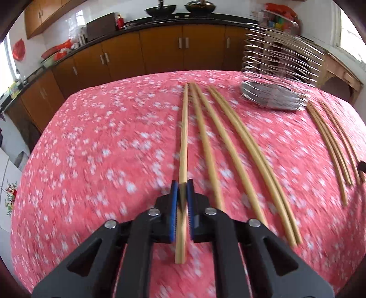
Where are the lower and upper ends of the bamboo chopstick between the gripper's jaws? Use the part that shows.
x=180, y=263 and x=185, y=83
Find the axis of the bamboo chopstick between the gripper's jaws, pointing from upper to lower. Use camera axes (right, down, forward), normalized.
(-0.03, 0.78, -0.62)
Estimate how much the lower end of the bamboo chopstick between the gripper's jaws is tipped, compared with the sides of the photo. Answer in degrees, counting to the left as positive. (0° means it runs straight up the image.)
2
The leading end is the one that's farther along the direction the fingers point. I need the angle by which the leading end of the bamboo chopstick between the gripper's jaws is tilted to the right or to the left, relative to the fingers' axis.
2° right
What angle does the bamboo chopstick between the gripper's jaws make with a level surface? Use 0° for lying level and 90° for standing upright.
1°
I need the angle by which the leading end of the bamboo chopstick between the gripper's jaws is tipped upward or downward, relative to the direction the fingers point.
36° up
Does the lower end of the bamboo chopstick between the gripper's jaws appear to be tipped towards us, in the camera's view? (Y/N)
Y
